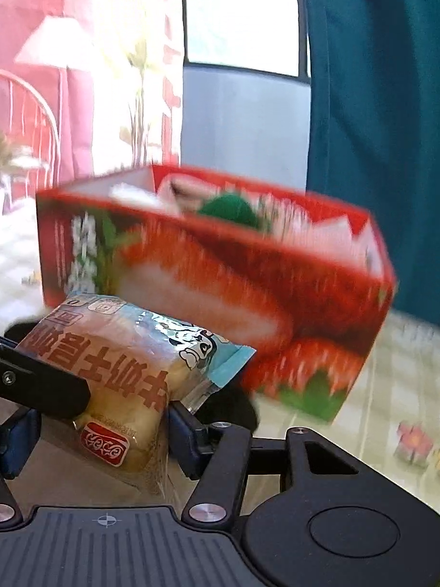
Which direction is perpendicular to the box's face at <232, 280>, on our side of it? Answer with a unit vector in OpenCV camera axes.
x=-0.34, y=0.39, z=-0.86
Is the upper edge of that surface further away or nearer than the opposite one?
Nearer
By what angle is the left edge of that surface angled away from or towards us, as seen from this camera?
19° away
